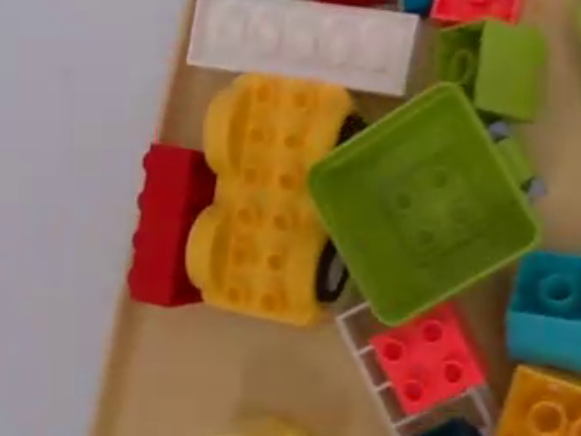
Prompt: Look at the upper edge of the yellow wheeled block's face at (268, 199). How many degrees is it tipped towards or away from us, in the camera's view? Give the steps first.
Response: Normal (right, down, forward): (-0.52, 0.00, -0.85)
Result: Away from us by 1°

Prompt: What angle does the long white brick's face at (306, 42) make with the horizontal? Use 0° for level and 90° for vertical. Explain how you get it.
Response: Normal (right, down, forward): (-0.42, 0.17, -0.89)
Up: (-0.42, -0.03, -0.91)
Result: 11°

